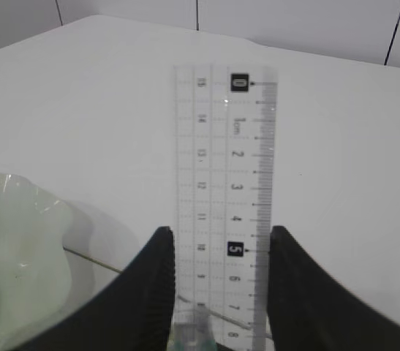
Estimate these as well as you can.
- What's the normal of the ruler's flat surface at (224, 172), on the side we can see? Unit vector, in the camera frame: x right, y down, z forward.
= [-0.24, 0.18, -0.95]
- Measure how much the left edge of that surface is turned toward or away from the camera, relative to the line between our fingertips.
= away from the camera by 12°
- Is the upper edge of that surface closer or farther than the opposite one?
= closer
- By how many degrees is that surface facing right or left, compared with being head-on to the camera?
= left by 10°
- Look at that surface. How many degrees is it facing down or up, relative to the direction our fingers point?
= up by 16°
